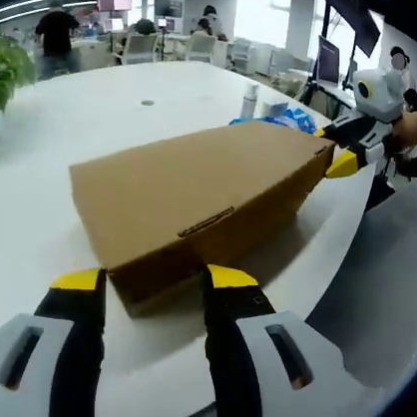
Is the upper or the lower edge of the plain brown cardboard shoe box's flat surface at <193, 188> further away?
upper
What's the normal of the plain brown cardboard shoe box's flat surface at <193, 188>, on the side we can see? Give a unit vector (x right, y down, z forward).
(0.06, -0.78, -0.62)
